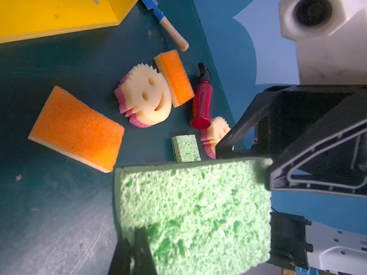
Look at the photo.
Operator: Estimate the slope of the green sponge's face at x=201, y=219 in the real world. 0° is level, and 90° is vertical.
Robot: 19°.
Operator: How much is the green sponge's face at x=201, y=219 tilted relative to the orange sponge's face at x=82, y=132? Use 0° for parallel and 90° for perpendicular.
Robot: 18°.
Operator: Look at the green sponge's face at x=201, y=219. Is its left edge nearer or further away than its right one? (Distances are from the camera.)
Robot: Nearer.
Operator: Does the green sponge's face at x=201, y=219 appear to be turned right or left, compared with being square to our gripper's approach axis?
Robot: Right.
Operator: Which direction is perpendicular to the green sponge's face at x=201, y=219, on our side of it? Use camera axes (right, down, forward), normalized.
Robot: (0.62, -0.04, -0.79)
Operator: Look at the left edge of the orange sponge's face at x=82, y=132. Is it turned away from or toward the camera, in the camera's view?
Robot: Toward the camera.
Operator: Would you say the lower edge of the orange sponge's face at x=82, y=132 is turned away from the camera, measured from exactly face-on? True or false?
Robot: False.
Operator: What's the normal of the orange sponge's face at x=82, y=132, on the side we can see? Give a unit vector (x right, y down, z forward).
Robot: (0.80, -0.16, -0.57)
